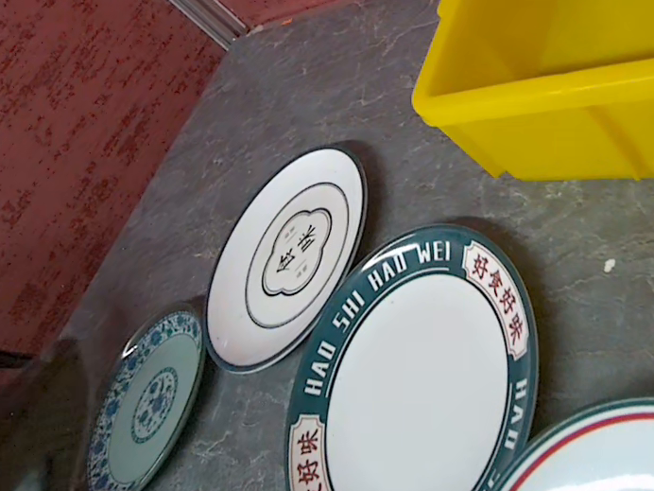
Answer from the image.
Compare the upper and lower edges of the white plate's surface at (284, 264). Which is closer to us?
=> Lower
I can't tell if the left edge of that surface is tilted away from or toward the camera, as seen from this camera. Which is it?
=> Away
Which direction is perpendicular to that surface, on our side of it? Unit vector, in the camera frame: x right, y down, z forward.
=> (-0.68, -0.45, -0.58)
